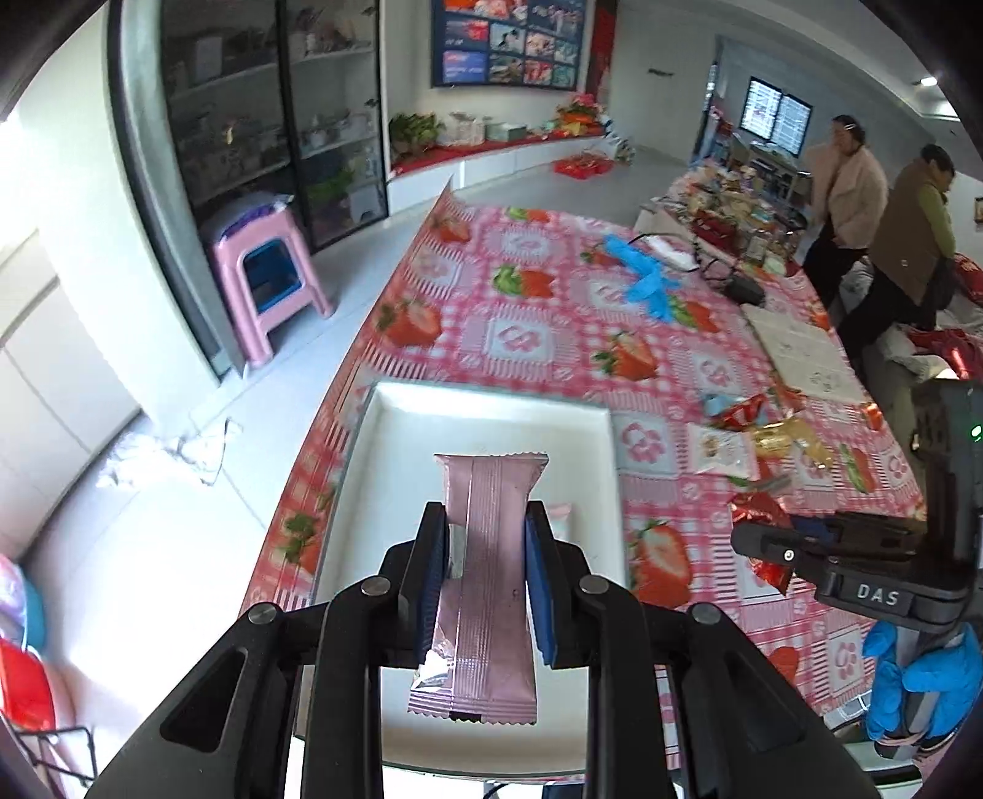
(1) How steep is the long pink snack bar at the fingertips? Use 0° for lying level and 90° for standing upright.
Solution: 1 deg
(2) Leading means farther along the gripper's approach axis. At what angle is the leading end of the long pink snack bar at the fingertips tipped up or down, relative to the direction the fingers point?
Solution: up by 37 deg
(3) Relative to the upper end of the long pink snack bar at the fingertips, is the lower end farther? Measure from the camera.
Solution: no
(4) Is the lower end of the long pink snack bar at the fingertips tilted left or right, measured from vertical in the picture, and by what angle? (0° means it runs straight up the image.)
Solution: left by 3 deg
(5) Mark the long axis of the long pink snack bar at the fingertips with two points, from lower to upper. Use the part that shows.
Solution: <476, 722> and <489, 452>
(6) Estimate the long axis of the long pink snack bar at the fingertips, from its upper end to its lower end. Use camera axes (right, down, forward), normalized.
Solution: [-0.03, 0.76, -0.65]
